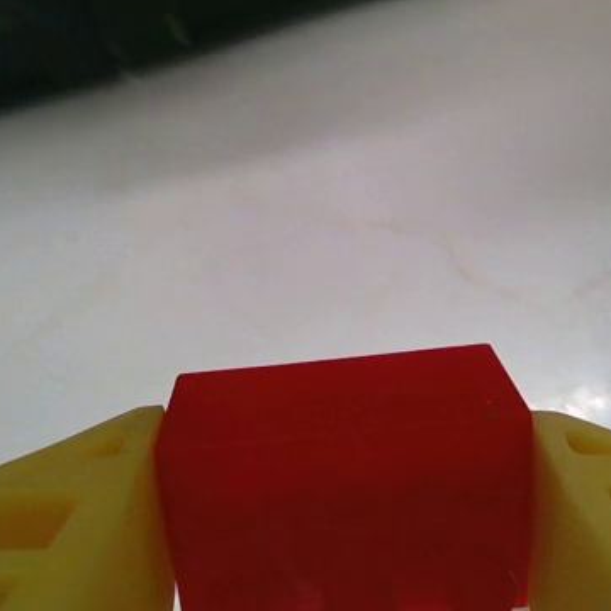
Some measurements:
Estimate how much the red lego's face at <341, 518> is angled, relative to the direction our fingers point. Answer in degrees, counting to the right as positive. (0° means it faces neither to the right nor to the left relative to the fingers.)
4

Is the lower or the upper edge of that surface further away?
lower

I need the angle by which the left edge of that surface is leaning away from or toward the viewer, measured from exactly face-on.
toward by 4°

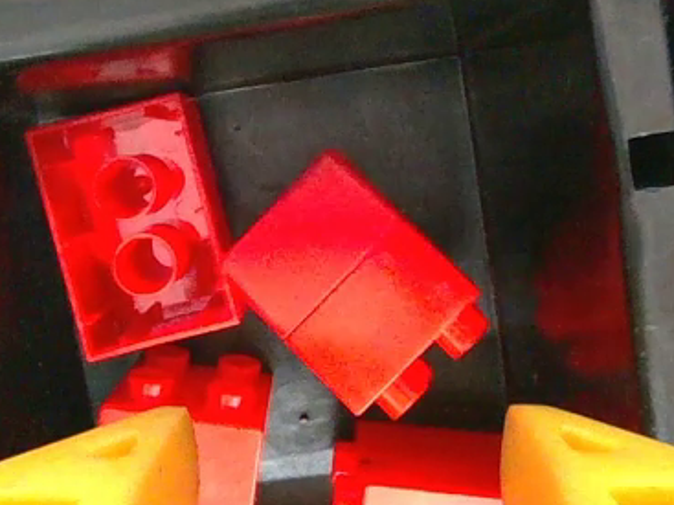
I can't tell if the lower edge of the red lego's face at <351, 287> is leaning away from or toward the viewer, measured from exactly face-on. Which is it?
away

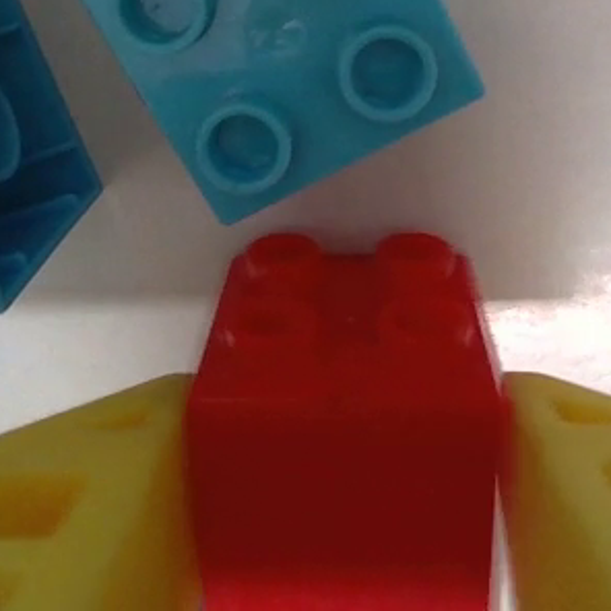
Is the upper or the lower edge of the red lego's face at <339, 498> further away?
lower

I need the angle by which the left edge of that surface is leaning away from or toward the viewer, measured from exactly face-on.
away by 1°

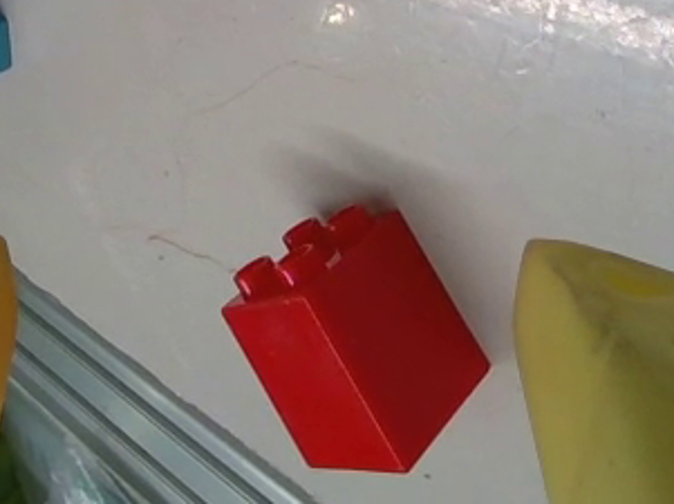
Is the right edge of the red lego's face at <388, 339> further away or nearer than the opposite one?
further away

